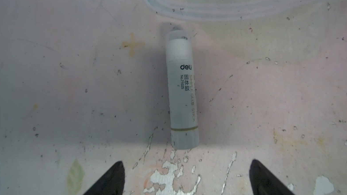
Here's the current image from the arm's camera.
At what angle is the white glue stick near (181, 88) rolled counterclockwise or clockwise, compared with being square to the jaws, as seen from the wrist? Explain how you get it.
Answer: Ends: upper (177, 29); lower (185, 149)
Axis, lower to upper (right, down, forward): x=-0.07, y=-1.00, z=0.01
Fingers: x=0.06, y=-0.54, z=0.84
Result: 5° CCW
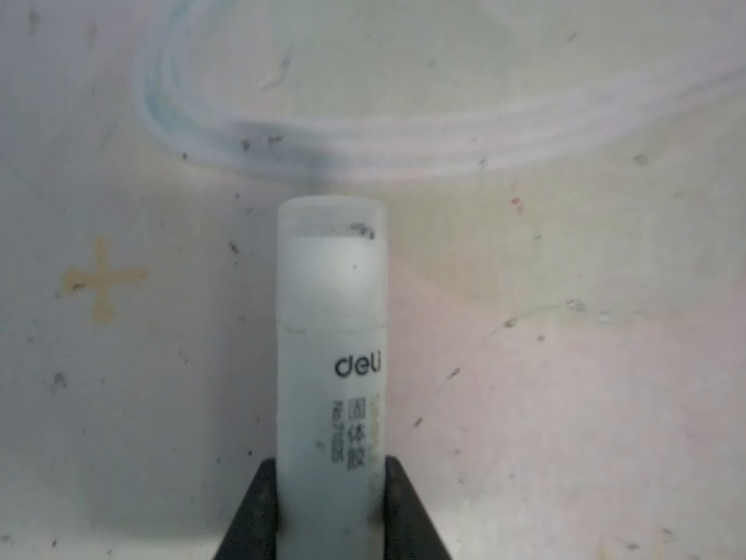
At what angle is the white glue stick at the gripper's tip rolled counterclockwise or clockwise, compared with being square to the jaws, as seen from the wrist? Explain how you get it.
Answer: Ends: upper (328, 196); lower (328, 559)
Axis, lower to upper (right, down, forward): x=0.00, y=-1.00, z=-0.03
Fingers: x=-0.12, y=-0.49, z=0.86
Result: 0°
